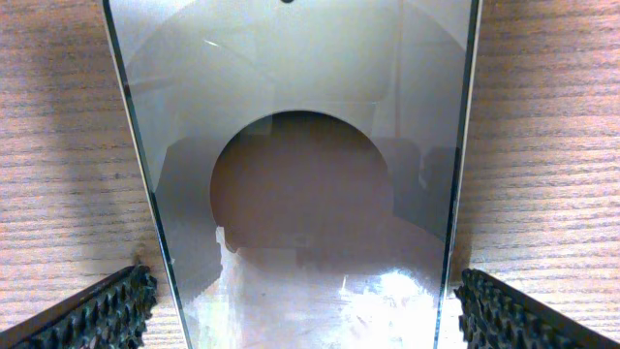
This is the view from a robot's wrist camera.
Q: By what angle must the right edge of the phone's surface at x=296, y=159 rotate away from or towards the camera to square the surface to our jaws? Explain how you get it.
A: Normal (right, down, forward): [0.01, 0.34, -0.94]
Line between the fingertips: [1.00, 0.01, -0.01]
Result: Turn it 1° towards the camera.
